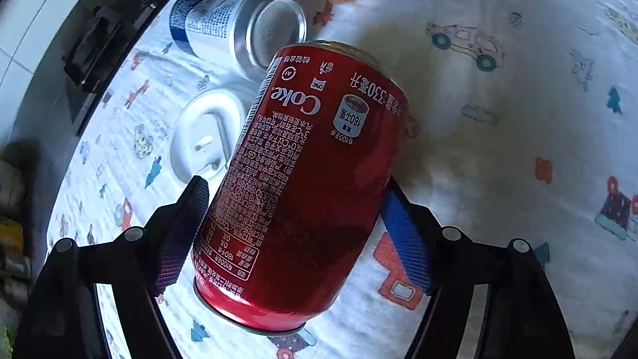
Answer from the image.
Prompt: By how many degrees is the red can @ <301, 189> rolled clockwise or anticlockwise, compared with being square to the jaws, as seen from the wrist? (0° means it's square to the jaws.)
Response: clockwise by 21°

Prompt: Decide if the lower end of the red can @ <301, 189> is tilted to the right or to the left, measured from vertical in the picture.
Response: left

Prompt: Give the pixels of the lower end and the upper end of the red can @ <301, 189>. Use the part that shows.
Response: <248, 329> and <348, 45>

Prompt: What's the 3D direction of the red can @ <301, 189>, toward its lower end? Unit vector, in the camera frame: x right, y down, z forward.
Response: x=-0.32, y=0.95, z=0.00

